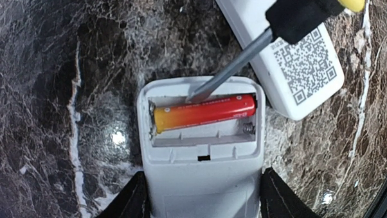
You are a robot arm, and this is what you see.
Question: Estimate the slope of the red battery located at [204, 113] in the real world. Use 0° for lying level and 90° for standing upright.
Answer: 1°

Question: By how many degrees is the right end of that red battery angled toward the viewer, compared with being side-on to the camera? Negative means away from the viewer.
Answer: -4

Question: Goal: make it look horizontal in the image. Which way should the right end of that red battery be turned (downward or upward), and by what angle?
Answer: turn it down by 11°

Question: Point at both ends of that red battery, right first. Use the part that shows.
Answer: [255, 102] and [153, 122]

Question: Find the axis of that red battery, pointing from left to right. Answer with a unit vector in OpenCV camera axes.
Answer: (0.98, -0.19, 0.01)

